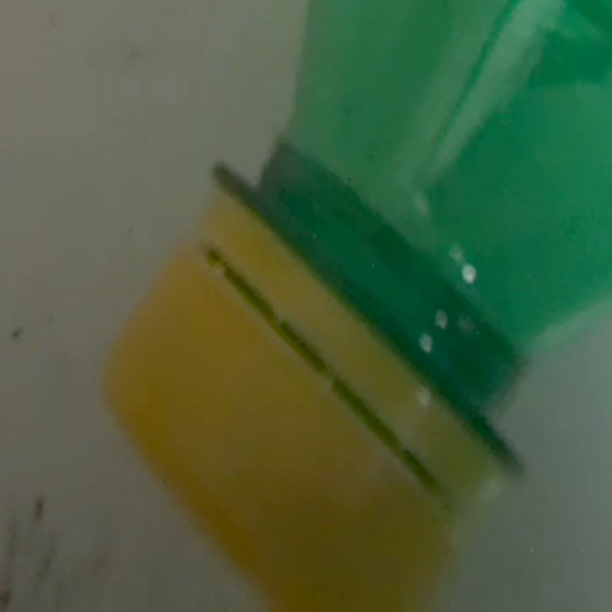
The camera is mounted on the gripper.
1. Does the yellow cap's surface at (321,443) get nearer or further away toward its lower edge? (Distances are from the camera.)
further away
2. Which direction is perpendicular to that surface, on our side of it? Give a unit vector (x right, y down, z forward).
x=-0.19, y=0.11, z=-0.98
